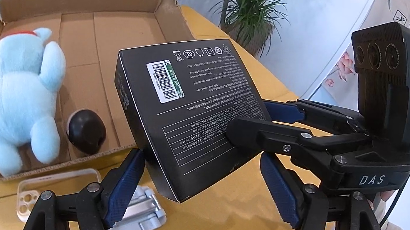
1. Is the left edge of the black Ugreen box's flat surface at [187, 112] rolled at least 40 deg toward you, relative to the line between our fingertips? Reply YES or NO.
NO
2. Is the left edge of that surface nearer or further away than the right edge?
nearer
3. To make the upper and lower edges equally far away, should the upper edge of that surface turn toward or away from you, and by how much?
turn it 14 deg toward me
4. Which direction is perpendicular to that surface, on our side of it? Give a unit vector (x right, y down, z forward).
(0.47, -0.22, -0.86)
